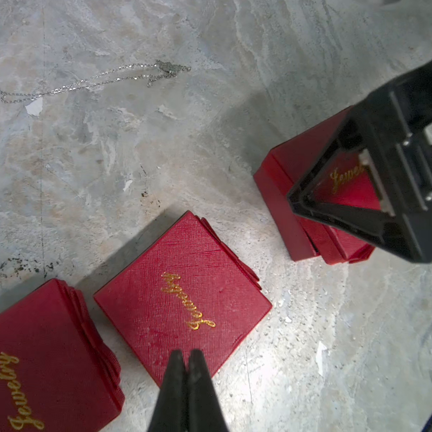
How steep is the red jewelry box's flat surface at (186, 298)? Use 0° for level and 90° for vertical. 0°.
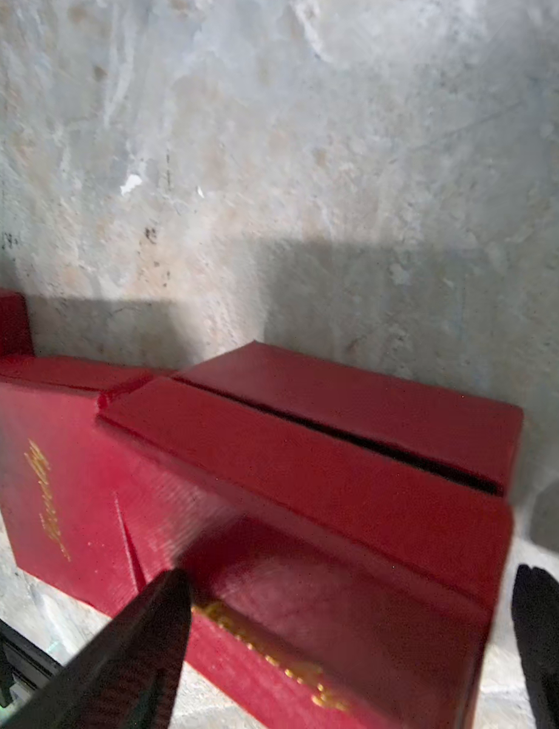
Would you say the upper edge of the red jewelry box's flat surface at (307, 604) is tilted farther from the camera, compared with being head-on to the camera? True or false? False.
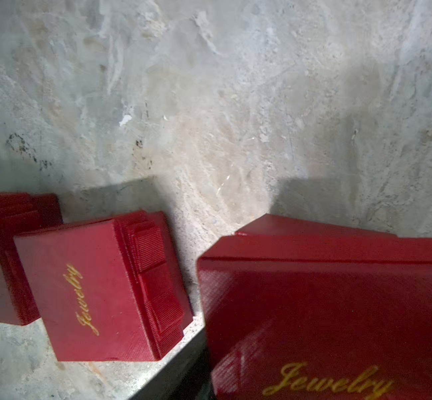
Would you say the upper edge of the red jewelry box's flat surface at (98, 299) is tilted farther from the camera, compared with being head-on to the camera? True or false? False.
